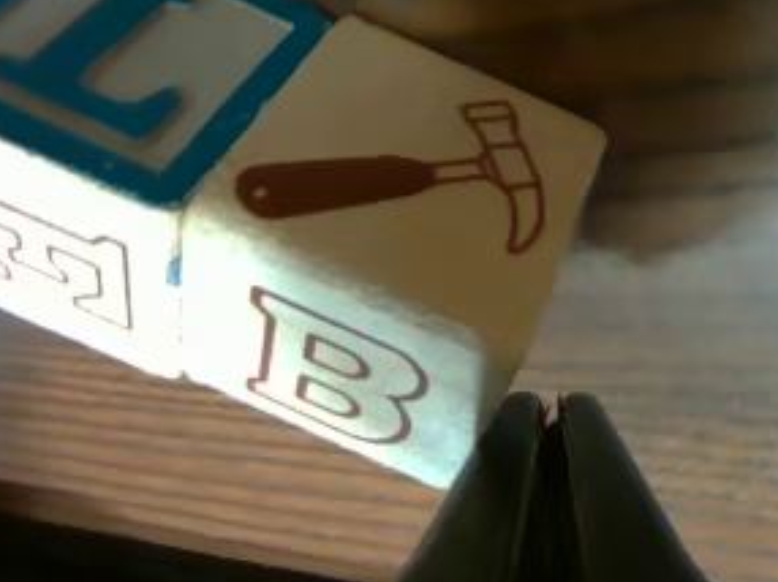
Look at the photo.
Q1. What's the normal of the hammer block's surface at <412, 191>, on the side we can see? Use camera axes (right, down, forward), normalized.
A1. [0.08, -0.47, -0.88]

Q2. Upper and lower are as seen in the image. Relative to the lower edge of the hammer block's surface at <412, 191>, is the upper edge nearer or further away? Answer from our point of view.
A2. further away

